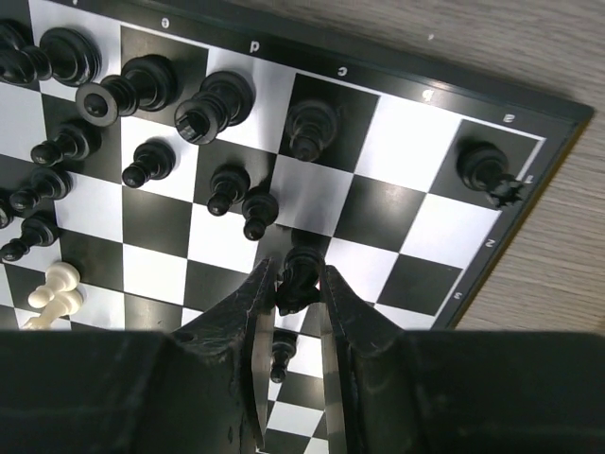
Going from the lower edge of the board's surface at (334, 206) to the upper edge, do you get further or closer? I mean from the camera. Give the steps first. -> Normal (right, down, forward): x=-0.07, y=0.52, z=-0.85
Result: Closer.
